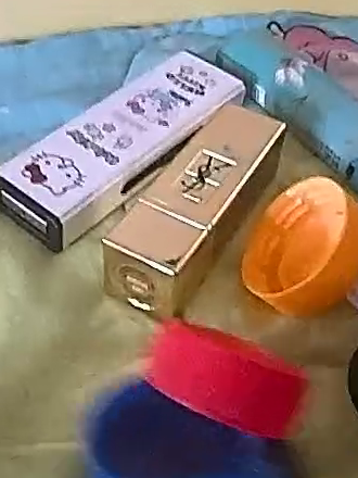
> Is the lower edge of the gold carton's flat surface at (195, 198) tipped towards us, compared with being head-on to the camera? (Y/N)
Y
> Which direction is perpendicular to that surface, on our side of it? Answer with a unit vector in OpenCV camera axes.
(0.07, -0.68, -0.73)
